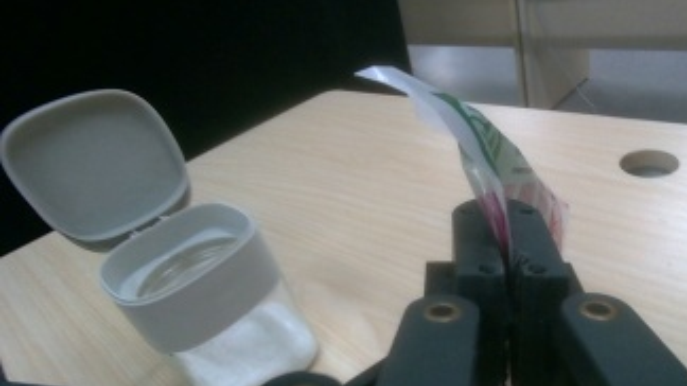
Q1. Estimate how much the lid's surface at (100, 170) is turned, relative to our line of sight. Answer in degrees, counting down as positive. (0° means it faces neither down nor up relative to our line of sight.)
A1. 9

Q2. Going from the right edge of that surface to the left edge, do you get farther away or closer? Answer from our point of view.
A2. closer

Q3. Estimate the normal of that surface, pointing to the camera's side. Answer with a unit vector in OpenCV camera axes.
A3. x=0.64, y=0.19, z=-0.74

